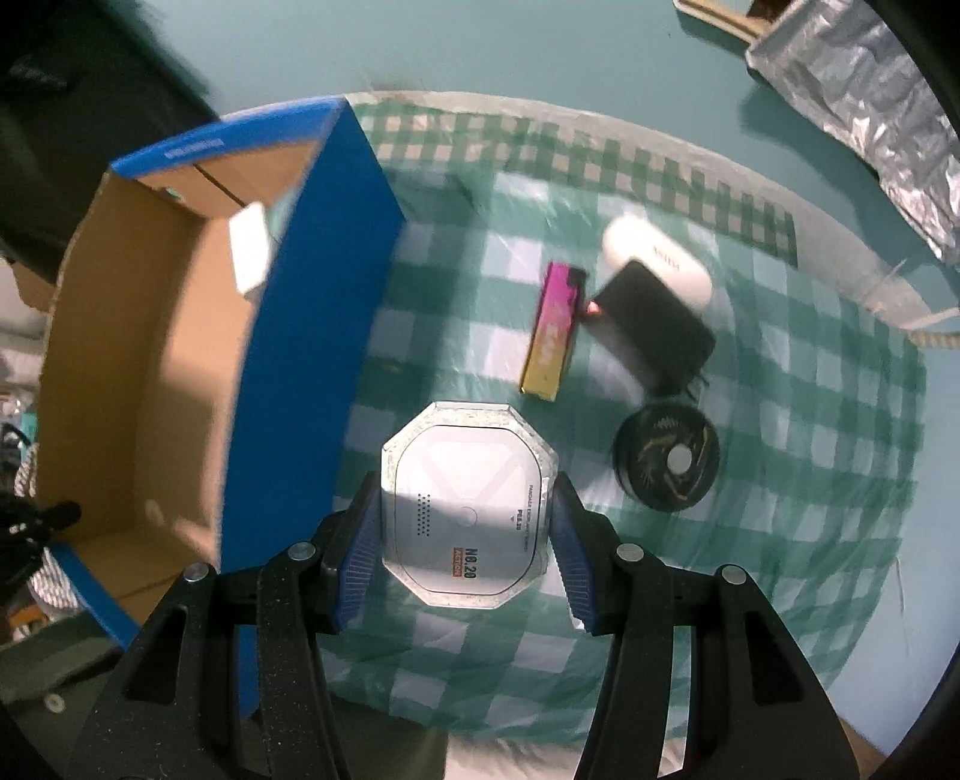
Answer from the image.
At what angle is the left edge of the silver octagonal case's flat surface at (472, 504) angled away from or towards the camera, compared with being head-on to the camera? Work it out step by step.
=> Normal (right, down, forward): (-0.03, -0.03, -1.00)
Result: 3 deg away
